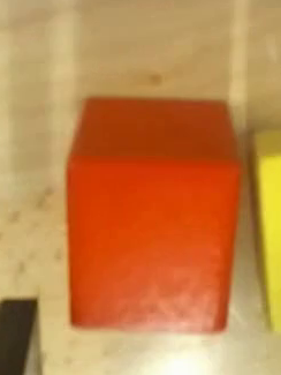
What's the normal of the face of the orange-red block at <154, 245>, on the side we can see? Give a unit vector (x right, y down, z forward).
[-0.01, 0.38, -0.92]
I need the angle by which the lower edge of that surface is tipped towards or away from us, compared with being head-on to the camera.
Away by 26 degrees
